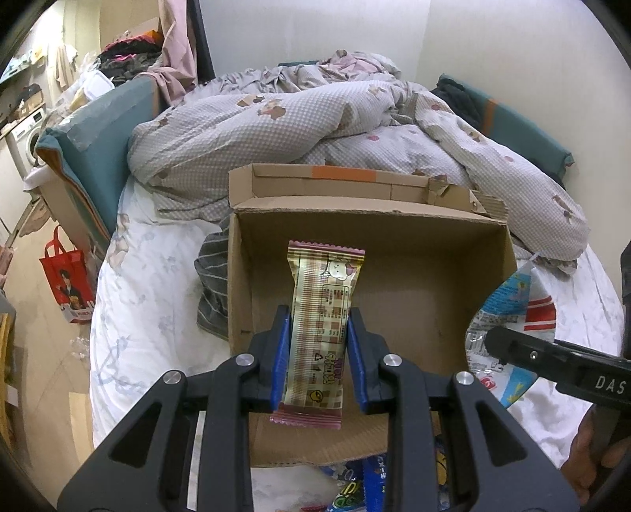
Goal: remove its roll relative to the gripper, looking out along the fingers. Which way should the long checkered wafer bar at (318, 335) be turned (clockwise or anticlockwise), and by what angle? Turn it anticlockwise by 5°
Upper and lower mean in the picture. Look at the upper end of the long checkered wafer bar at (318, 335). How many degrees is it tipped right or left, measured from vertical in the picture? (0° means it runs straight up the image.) Right by 5°
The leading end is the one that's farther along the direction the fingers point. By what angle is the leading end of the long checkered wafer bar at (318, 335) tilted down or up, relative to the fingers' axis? Up by 59°
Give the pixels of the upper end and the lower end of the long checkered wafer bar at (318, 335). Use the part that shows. (325, 243) and (310, 426)
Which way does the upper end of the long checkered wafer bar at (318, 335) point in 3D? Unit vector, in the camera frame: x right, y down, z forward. (0.08, -0.96, 0.26)
